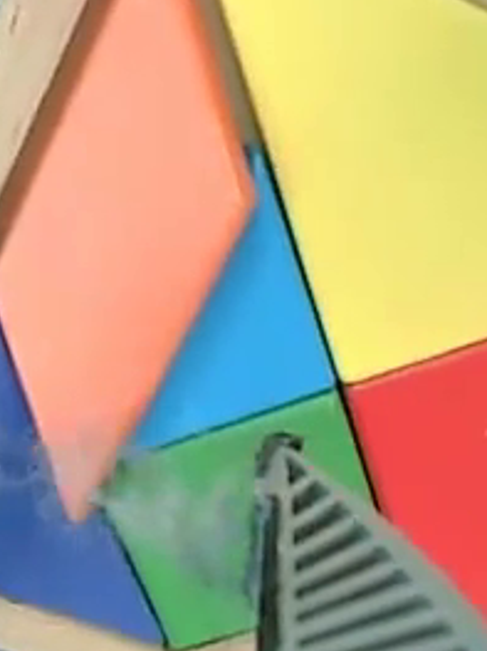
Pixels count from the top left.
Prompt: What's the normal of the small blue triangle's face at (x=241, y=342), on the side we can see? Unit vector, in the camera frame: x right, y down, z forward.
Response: [0.16, 0.44, -0.89]

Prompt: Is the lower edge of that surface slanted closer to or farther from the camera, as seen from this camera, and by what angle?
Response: 27 deg farther from the camera

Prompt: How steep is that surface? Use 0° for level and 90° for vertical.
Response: 1 deg

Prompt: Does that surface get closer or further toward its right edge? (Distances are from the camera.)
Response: further

